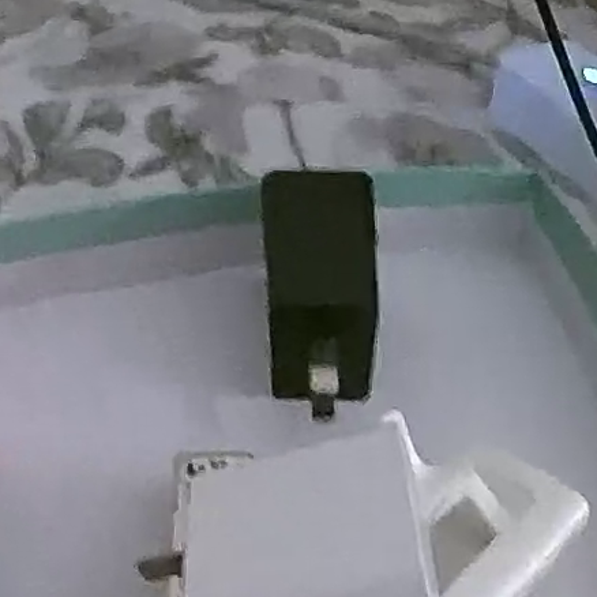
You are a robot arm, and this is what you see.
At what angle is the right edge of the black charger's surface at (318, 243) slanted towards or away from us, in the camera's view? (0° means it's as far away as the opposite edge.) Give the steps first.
Normal (right, down, forward): x=-0.02, y=-0.64, z=-0.77
Result: 0 degrees
